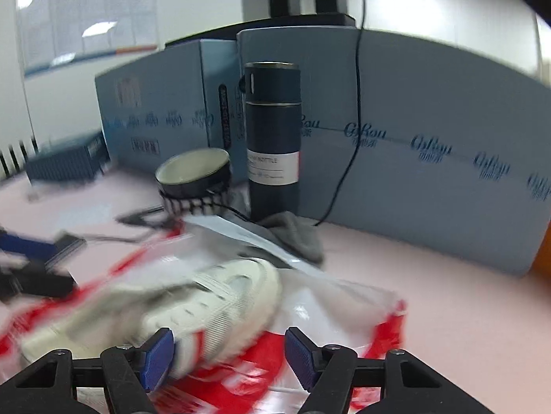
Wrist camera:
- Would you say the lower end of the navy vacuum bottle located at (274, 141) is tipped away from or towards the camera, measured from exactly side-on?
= away
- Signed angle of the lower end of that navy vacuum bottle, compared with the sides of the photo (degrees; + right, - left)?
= 1
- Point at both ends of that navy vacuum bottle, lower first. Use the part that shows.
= (274, 222) and (271, 62)
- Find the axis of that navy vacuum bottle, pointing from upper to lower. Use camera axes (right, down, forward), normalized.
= (-0.01, 0.90, 0.43)
